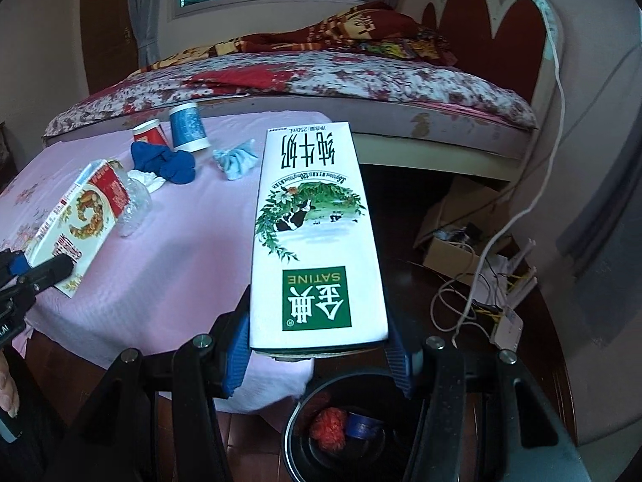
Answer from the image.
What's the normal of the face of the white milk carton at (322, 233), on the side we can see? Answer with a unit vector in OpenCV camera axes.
(-0.08, -0.43, -0.90)
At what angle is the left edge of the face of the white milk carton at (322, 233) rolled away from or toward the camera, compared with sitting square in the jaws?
away from the camera by 6°
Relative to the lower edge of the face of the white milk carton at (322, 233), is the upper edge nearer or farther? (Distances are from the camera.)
farther
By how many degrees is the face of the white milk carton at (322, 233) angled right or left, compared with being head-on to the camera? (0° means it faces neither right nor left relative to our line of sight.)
left by 5°
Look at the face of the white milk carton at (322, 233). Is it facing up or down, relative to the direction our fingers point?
up
